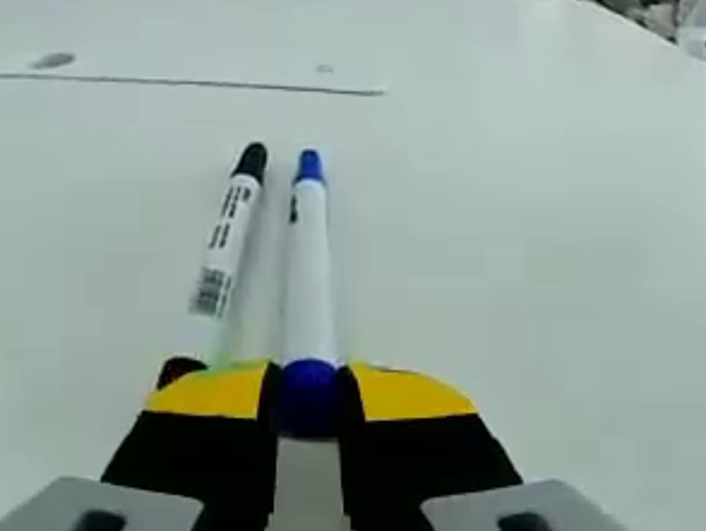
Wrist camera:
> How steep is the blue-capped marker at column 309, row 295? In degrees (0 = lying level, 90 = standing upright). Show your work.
Ends: upper column 307, row 150; lower column 310, row 438
Axis, lower to upper (right, down, forward): x=-0.08, y=-0.63, z=0.78
Up: x=0.09, y=-0.77, z=-0.64
Result: 1°
